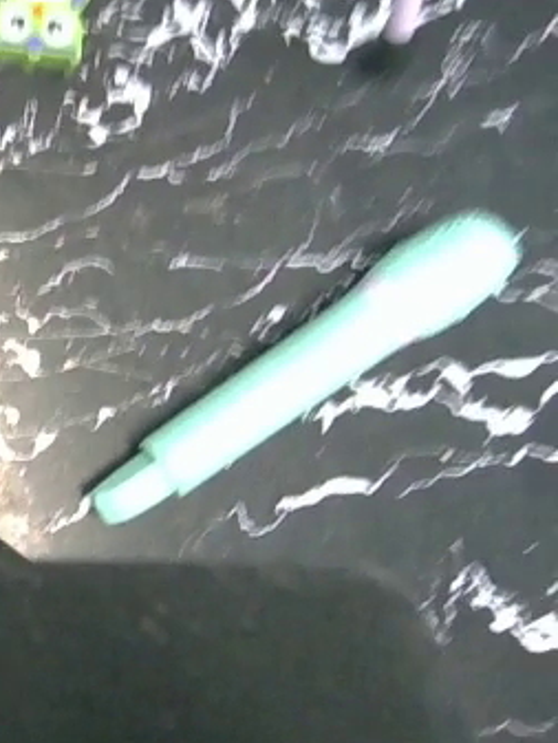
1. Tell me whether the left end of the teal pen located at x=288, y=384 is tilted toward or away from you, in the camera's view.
Toward.
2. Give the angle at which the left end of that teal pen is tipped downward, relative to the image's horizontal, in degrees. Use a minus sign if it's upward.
35
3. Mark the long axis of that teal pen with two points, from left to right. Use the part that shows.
x=97, y=515 and x=511, y=229
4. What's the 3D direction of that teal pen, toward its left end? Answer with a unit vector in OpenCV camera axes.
(-0.75, 0.58, -0.31)
